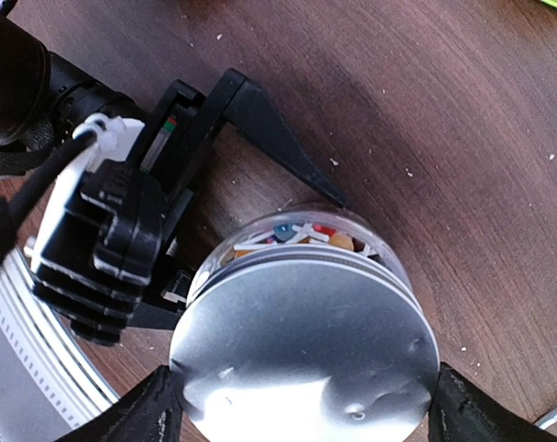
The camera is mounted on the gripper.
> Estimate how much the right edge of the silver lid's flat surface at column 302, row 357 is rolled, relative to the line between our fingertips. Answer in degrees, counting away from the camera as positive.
1
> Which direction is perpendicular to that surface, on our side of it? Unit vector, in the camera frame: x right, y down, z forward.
(-0.07, 0.05, -1.00)
